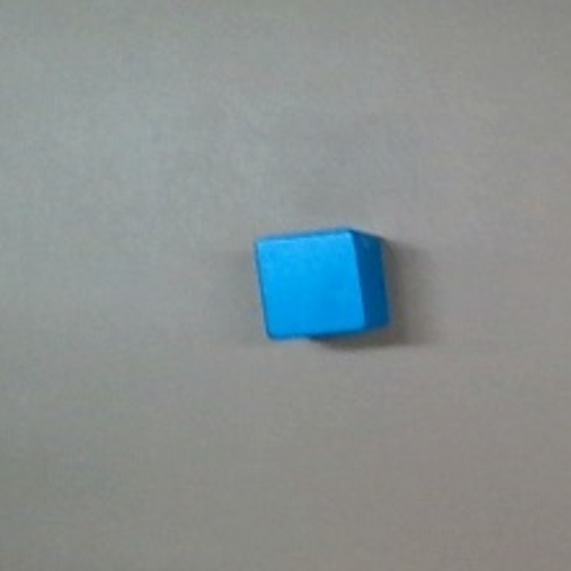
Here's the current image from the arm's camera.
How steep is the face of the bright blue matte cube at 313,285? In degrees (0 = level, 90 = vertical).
1 deg

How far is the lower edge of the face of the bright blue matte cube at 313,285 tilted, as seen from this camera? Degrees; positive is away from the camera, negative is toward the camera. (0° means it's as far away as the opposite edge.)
0

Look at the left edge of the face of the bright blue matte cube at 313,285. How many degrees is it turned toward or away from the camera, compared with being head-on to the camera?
away by 16 deg

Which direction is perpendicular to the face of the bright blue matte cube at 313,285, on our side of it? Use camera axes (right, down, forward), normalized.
(-0.31, 0.00, -0.95)

